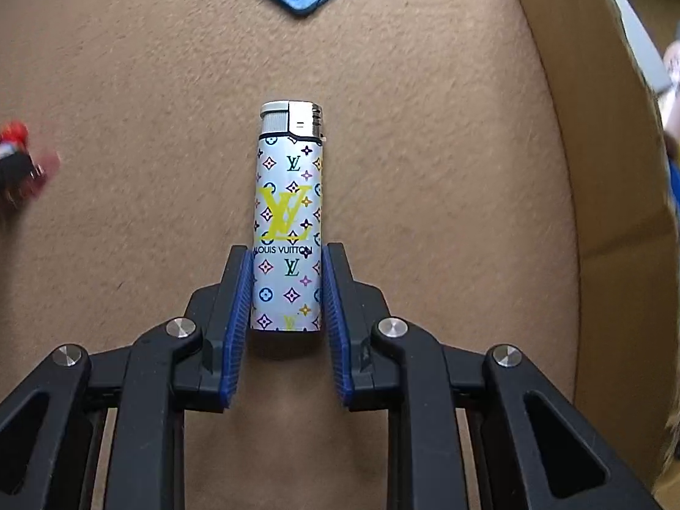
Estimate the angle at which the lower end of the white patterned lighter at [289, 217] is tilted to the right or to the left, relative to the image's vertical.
To the left by 1°
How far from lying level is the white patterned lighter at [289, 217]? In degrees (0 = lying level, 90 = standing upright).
2°
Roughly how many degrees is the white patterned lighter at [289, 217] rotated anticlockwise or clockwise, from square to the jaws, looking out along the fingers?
Clockwise by 2°
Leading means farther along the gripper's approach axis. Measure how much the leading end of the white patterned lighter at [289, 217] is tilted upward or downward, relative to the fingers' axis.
Upward by 54°
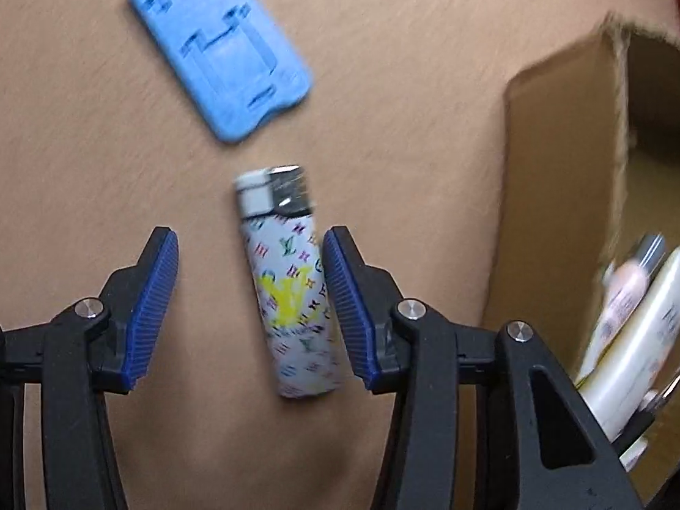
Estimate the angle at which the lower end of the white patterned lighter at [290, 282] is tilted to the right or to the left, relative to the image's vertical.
To the right by 11°
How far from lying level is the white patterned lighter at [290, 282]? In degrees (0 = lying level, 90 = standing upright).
1°
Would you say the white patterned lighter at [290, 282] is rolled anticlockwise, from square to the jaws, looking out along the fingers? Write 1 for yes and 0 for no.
1
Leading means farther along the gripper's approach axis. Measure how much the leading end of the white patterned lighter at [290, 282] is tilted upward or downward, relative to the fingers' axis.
Upward by 69°
